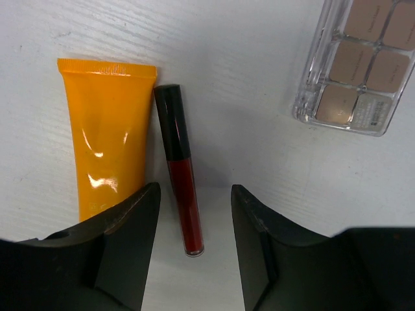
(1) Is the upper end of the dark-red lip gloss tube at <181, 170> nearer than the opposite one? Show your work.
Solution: Ends: upper <166, 85>; lower <196, 256>
Axis, lower to upper (right, down, forward): (-0.12, -0.93, -0.35)
Result: yes
